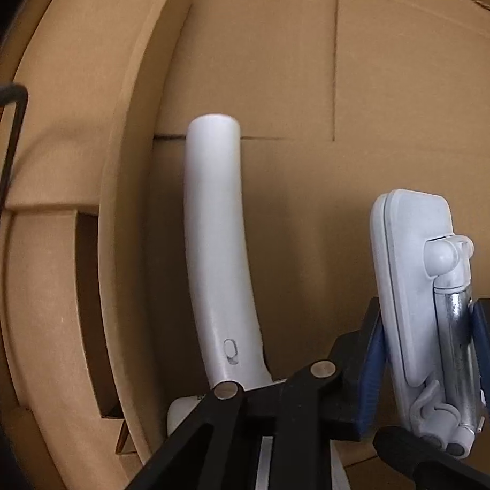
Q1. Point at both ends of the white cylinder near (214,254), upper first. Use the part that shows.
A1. (211,114) and (243,390)

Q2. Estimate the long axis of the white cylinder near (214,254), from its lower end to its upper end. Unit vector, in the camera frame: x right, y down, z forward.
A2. [-0.12, -0.97, 0.19]

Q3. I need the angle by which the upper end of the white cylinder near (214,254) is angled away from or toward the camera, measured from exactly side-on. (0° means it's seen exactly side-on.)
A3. away by 12 deg

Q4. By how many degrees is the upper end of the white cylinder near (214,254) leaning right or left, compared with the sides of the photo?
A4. left by 7 deg

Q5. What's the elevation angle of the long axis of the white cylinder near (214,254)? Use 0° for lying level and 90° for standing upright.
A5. 4 deg

